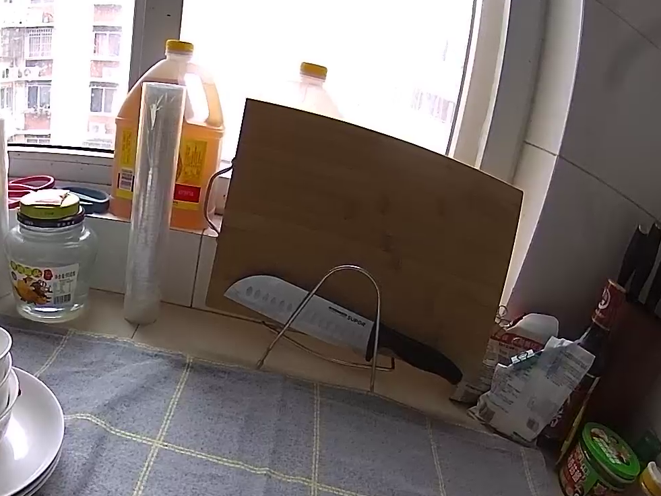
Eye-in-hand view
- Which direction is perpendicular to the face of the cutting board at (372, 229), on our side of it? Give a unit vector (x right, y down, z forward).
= x=0.15, y=0.02, z=-0.99
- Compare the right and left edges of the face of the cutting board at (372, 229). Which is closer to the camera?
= the left edge
